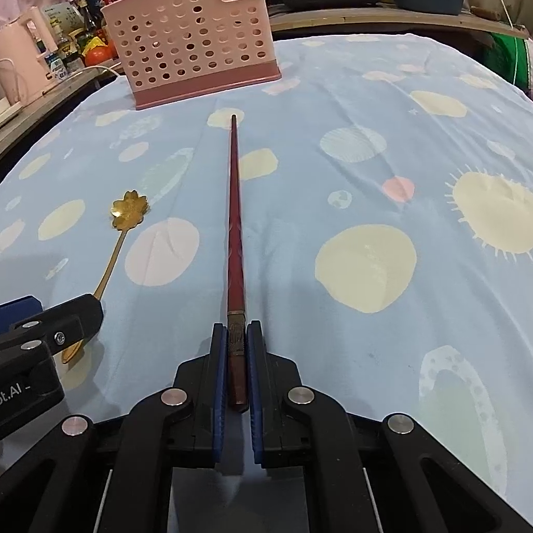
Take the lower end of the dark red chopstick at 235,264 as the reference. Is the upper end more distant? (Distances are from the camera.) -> yes
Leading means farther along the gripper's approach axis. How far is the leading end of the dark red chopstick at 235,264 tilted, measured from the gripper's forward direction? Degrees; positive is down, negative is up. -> -31
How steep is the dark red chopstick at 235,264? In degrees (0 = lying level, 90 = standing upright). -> 2°
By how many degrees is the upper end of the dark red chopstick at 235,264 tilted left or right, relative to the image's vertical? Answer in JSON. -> {"direction": "left", "degrees": 1}
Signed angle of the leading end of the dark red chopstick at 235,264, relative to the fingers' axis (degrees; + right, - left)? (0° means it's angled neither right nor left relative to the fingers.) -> -1
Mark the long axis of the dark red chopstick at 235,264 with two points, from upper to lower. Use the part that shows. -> 233,116 and 238,411
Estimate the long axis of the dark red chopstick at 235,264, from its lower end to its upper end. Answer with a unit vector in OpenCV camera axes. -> (-0.08, -0.74, 0.67)
